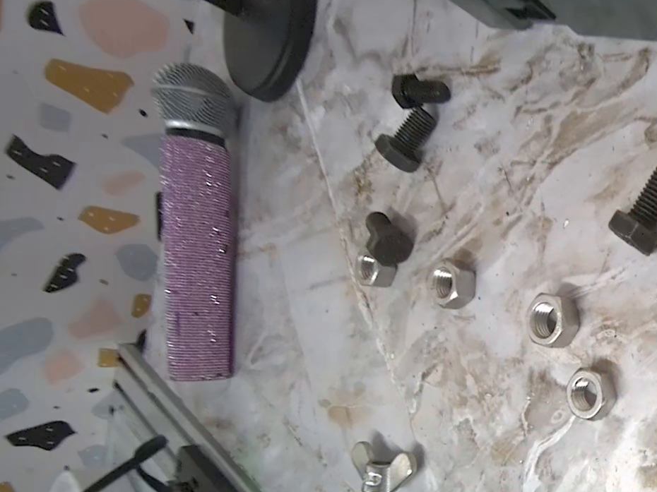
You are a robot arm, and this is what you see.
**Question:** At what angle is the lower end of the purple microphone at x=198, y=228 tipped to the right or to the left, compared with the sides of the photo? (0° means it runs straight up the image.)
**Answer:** 0°

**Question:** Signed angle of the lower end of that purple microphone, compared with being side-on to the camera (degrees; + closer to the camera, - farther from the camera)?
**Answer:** 5

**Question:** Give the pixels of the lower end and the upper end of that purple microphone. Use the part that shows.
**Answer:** x=197, y=380 and x=199, y=66

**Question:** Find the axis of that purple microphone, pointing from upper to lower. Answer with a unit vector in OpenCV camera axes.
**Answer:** x=-0.06, y=0.99, z=-0.09

